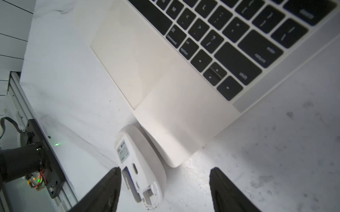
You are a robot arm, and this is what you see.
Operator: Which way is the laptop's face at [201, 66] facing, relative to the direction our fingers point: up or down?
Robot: up
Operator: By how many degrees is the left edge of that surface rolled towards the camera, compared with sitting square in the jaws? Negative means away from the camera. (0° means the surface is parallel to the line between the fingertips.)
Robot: -25
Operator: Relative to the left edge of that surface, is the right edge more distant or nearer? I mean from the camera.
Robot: nearer
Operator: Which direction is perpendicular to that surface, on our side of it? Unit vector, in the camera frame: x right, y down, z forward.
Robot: (-0.40, 0.06, -0.92)
